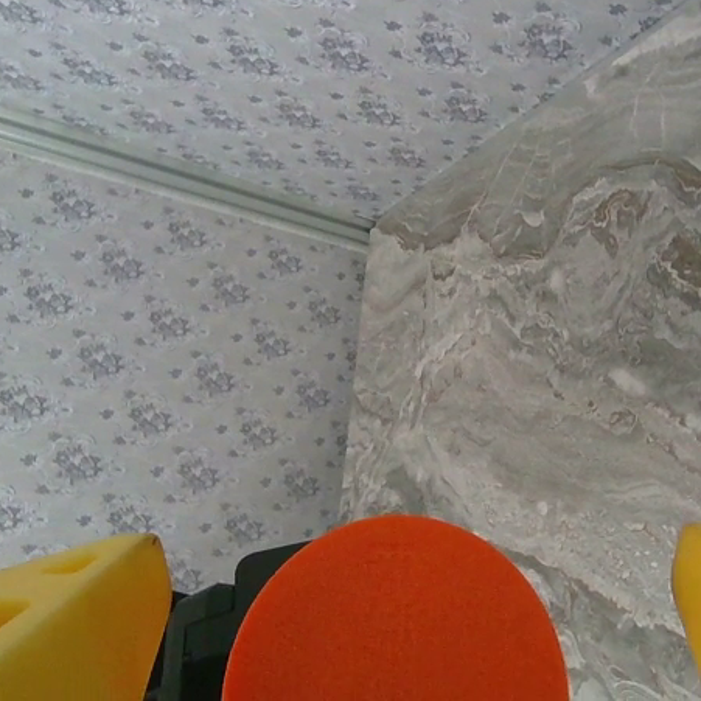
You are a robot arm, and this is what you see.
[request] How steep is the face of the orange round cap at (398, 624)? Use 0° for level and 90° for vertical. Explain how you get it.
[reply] Normal (right, down, forward): (-0.04, -0.54, -0.84)
Up: (-0.90, -0.18, -0.39)
Result: 62 degrees
